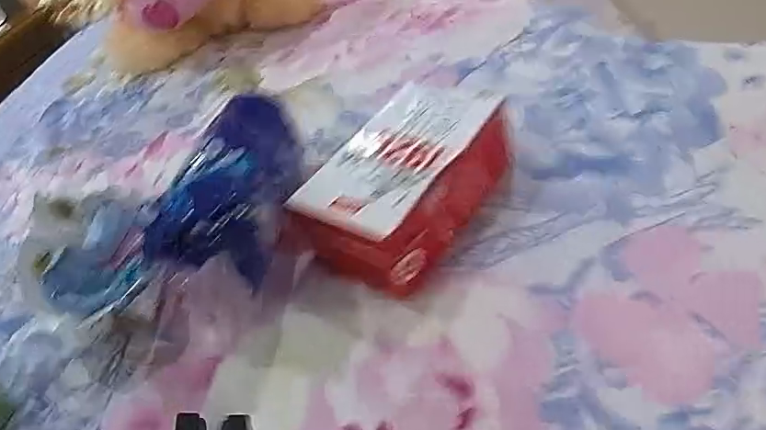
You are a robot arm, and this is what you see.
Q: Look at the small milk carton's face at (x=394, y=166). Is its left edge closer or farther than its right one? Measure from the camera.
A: farther
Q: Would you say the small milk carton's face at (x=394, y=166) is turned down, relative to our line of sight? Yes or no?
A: no
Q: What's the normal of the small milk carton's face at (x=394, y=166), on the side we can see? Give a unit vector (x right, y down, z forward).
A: x=-0.23, y=-0.72, z=-0.65
